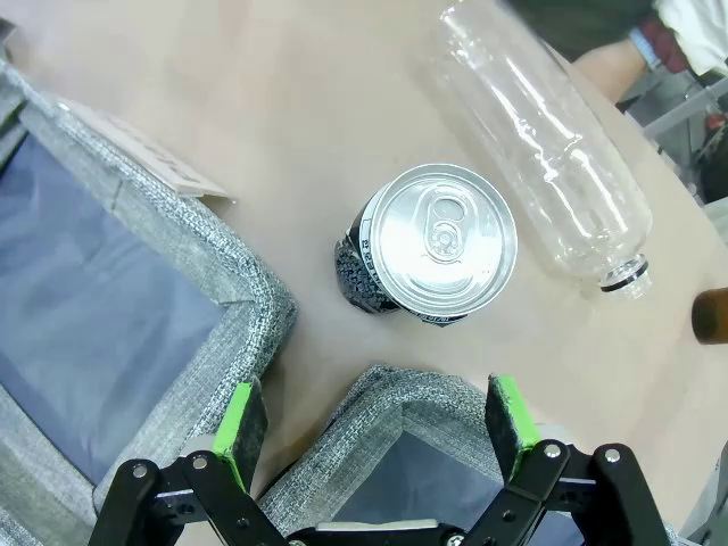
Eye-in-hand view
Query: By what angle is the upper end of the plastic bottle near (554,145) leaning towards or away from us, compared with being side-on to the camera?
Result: away from us by 3 degrees
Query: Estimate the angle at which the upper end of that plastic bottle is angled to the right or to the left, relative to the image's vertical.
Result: to the left by 31 degrees
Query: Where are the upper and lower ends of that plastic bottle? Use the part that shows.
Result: (456,3) and (630,299)
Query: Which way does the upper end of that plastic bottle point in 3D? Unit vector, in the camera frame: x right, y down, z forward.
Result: (-0.50, -0.87, 0.00)
